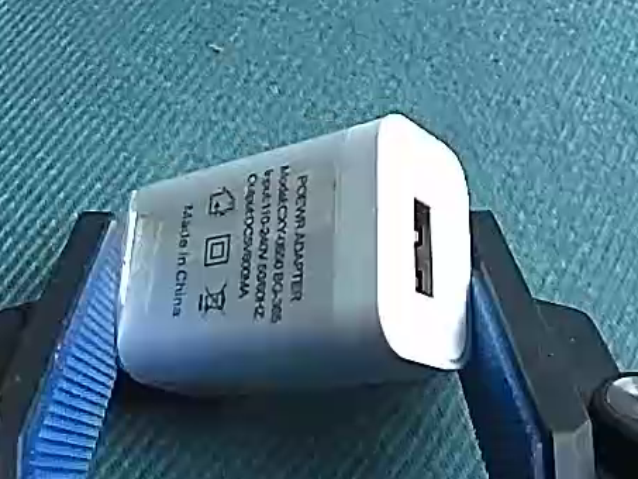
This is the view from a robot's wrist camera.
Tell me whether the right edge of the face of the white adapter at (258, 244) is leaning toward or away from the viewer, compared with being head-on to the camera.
Toward the viewer.
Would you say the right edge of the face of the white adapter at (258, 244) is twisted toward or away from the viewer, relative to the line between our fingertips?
Toward the viewer.
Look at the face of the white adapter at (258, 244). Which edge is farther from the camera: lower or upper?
The upper edge.
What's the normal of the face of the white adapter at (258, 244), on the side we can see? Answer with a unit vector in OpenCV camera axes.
x=-0.58, y=-0.32, z=-0.75
